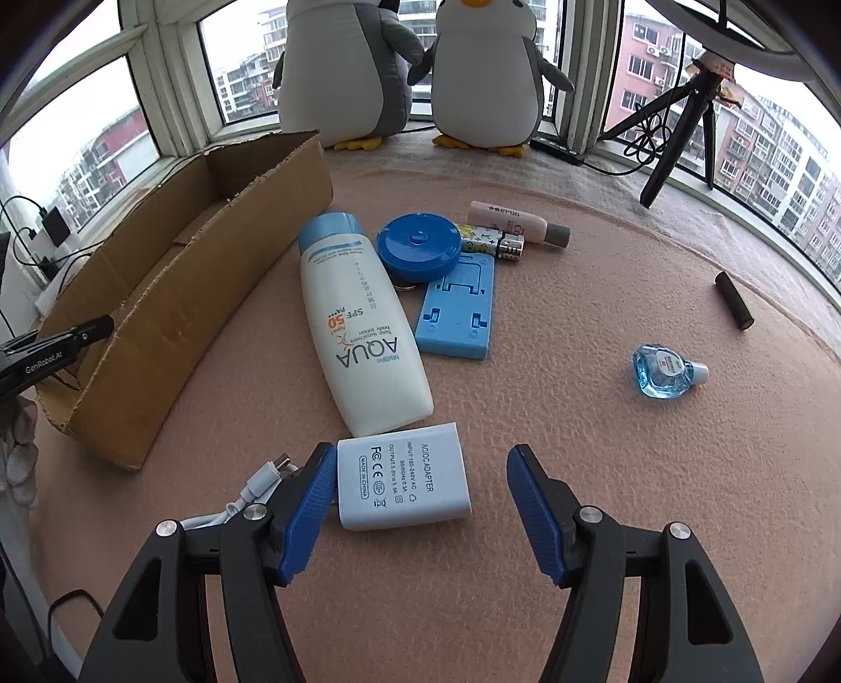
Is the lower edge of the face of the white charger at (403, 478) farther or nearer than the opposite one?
Nearer.
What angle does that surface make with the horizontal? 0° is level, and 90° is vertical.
1 degree.
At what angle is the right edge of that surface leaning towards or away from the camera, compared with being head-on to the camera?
Towards by 6 degrees.
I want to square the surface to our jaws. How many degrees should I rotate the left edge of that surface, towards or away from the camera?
Turn it towards the camera by 3 degrees.
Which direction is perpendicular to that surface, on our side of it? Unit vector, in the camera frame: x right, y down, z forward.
(-0.06, -0.59, -0.81)
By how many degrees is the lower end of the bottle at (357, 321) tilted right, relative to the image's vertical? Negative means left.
19
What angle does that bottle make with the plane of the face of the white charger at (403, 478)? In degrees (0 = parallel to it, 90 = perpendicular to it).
7 degrees.
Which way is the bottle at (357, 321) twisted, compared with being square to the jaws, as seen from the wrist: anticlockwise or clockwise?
Anticlockwise.
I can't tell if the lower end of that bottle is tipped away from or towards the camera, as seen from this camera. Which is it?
Towards.
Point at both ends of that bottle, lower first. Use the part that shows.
(396, 428) and (322, 214)
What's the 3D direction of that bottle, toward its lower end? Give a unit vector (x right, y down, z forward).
(0.37, 0.81, -0.46)
